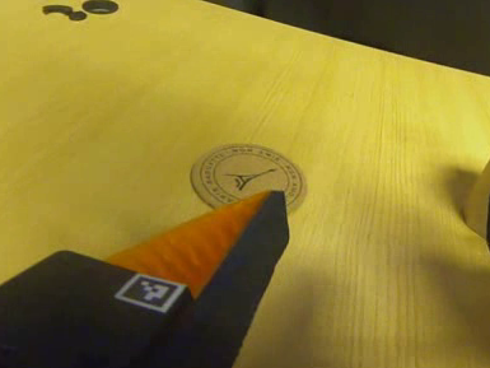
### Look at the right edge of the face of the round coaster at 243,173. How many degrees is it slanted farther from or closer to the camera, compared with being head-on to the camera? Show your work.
Normal (right, down, forward): (0.09, -0.67, -0.74)
Result: 7 degrees farther

